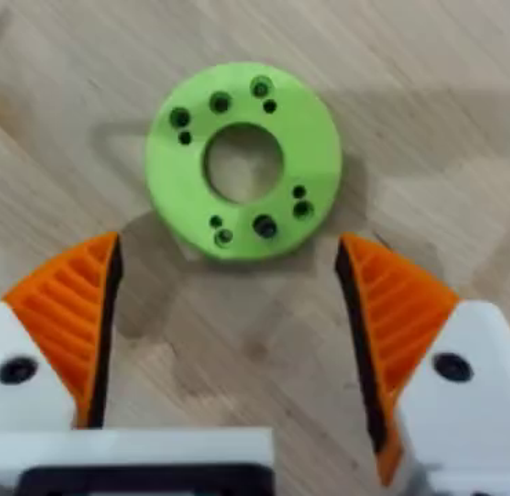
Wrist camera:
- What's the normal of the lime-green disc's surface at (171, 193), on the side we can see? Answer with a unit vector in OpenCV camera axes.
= (0.02, 0.18, -0.98)
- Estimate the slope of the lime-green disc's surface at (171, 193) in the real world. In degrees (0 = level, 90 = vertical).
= 0 degrees.
